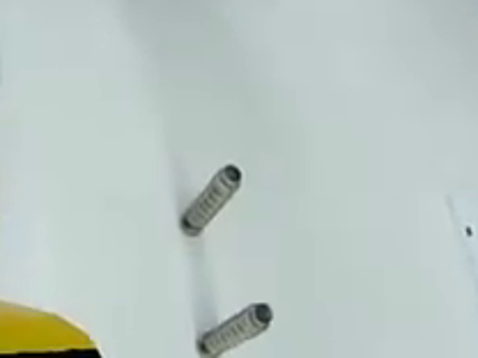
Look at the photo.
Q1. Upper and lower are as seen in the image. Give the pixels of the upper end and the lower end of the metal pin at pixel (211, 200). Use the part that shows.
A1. (237, 168) and (184, 232)

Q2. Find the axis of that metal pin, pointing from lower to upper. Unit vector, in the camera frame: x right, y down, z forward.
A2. (0.45, -0.51, -0.73)

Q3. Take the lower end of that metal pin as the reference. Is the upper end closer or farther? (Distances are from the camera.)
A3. closer

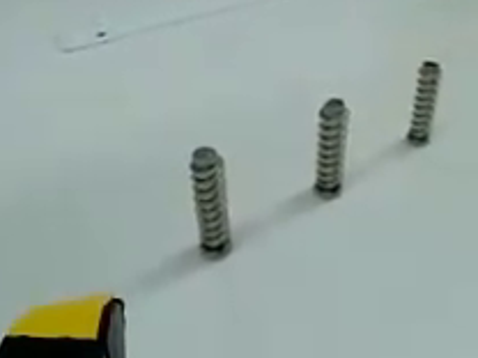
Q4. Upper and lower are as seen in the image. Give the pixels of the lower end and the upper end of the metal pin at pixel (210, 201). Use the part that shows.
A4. (217, 256) and (205, 147)

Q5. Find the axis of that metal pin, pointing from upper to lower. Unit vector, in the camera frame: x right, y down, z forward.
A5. (0.03, 0.78, 0.63)

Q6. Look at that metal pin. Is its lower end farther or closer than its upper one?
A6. farther

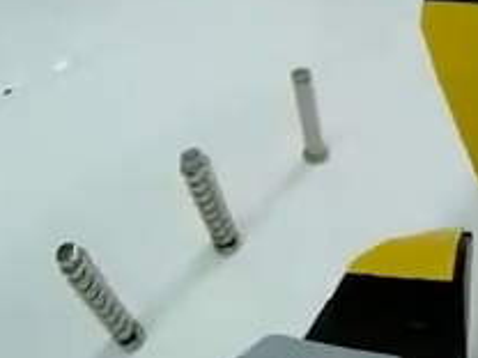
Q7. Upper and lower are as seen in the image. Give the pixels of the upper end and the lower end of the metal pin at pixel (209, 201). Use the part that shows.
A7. (189, 149) and (232, 252)

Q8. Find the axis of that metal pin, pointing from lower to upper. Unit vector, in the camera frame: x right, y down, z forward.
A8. (-0.24, -0.74, -0.63)

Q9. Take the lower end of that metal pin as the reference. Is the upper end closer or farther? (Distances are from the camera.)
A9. closer

